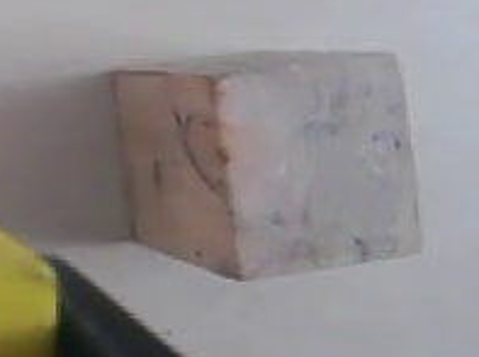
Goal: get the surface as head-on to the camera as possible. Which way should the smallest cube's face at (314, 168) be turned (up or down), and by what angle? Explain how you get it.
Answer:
Normal (right, down, forward): x=0.54, y=0.08, z=-0.84
Result: turn it 5 degrees up
